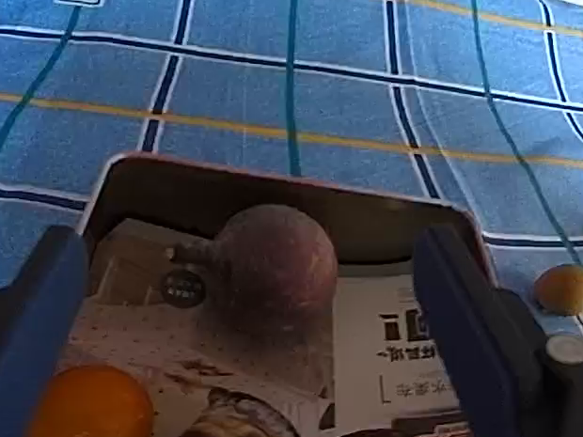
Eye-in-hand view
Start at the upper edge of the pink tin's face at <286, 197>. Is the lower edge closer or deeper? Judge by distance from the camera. Deeper
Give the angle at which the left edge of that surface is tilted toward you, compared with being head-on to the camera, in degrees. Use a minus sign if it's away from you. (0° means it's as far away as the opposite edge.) -4
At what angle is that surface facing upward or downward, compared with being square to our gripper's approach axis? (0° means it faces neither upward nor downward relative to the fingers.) Downward by 15 deg
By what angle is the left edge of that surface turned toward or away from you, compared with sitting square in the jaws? Away from me by 6 deg
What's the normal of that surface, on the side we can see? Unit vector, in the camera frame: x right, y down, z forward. [-0.04, 0.69, -0.72]
